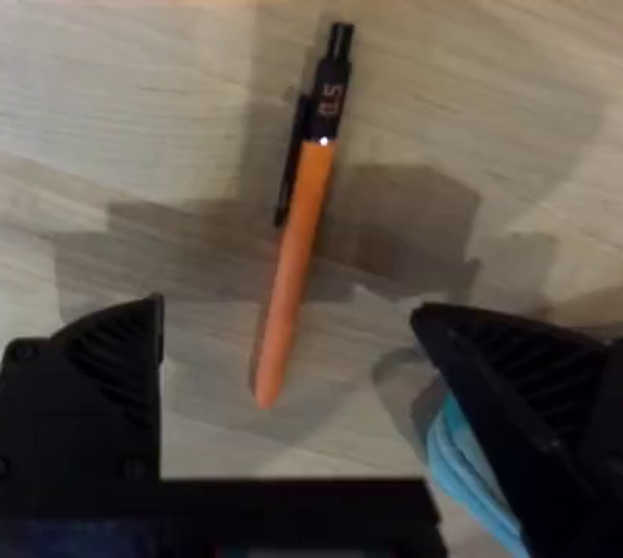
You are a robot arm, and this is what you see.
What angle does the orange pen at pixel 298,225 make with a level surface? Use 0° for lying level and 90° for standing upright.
0°
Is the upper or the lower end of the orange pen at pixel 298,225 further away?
Lower
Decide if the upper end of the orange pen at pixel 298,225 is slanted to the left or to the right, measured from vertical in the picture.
Right
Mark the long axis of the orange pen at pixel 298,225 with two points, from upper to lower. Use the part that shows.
337,23 and 263,408
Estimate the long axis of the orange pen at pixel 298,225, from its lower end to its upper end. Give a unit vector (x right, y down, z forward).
x=0.18, y=-0.87, z=-0.45
